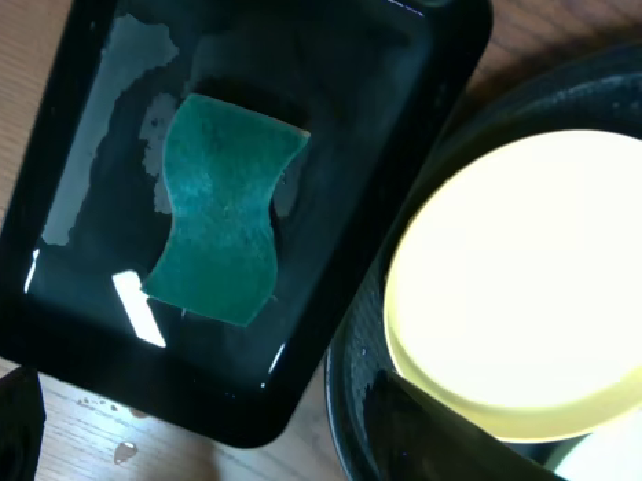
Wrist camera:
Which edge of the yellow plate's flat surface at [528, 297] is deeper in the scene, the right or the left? Right
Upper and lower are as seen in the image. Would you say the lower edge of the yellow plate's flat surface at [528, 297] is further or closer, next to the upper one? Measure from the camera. Further
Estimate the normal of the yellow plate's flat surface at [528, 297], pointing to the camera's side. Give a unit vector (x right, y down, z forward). x=0.20, y=0.23, z=-0.95
